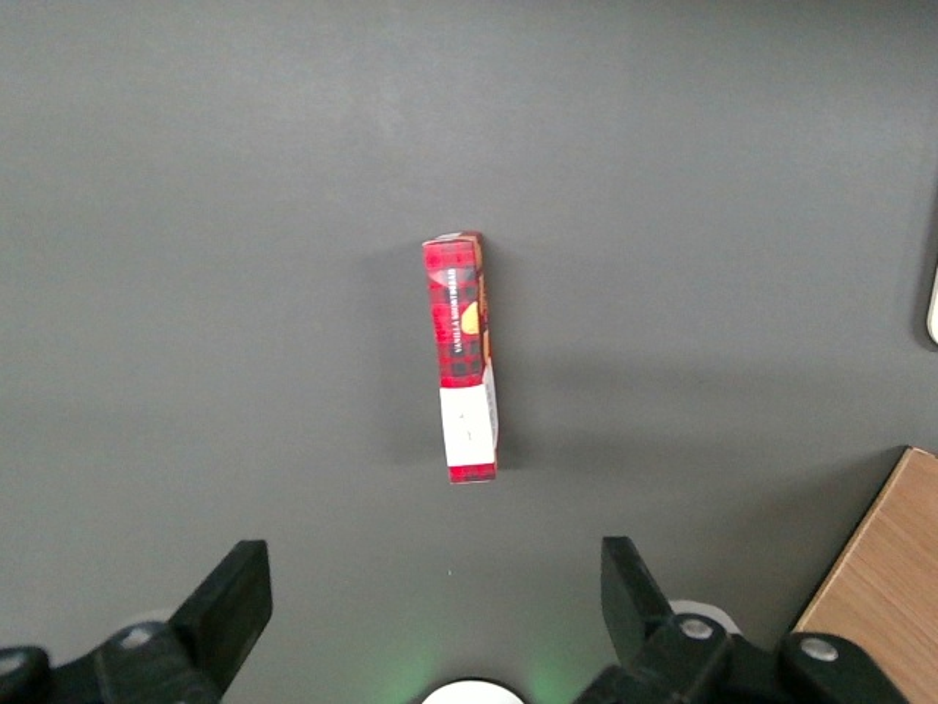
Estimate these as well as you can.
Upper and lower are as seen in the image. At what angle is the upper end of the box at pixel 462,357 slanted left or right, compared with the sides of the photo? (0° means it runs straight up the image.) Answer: left by 4°
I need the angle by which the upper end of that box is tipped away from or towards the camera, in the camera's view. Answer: towards the camera by 16°
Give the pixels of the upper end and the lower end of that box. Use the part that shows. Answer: 453,232 and 472,481
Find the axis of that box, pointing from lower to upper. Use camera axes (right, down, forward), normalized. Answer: x=-0.07, y=-0.96, z=-0.26
